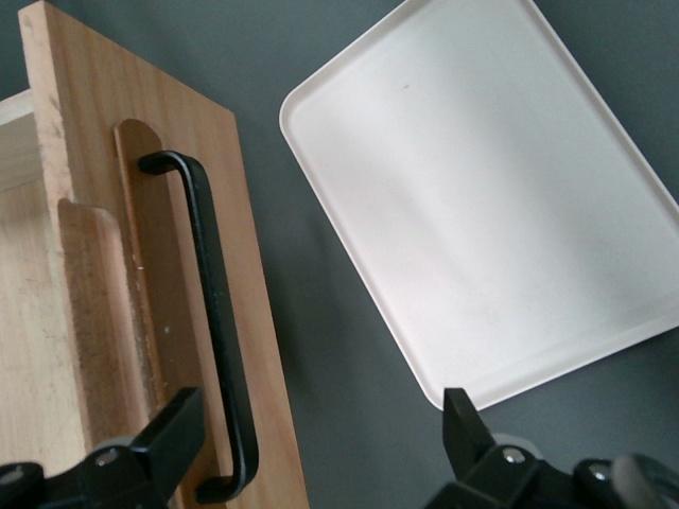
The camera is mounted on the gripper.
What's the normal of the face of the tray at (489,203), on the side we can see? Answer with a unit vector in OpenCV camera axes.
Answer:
[-0.35, 0.01, -0.94]
